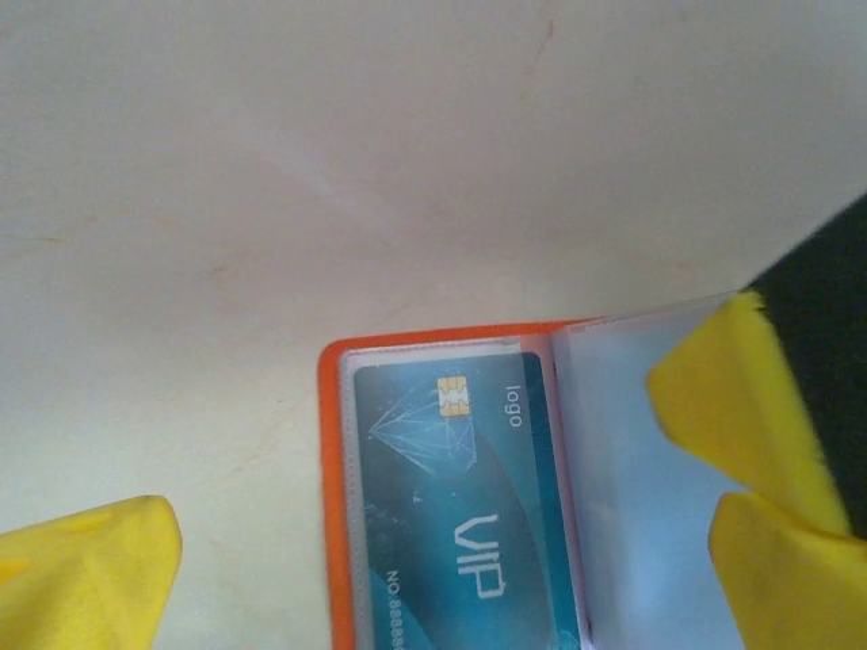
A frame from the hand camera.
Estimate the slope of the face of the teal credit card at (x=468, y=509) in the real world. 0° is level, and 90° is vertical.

2 deg

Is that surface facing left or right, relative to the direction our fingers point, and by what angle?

7 deg right

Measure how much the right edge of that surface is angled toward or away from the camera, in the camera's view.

8 deg away

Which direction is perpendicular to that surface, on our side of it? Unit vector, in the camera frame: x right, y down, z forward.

x=0.08, y=-0.23, z=-0.97

